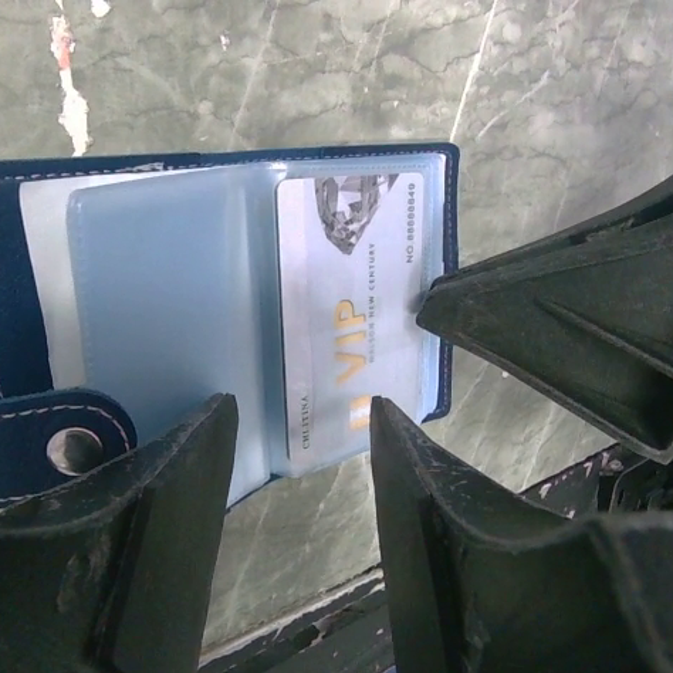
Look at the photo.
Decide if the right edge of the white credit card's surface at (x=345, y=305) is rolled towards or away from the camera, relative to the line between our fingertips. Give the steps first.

Normal (right, down, forward): (0.60, 0.23, -0.77)
Line between the fingertips: (1.00, 0.00, 0.00)
Result: away from the camera

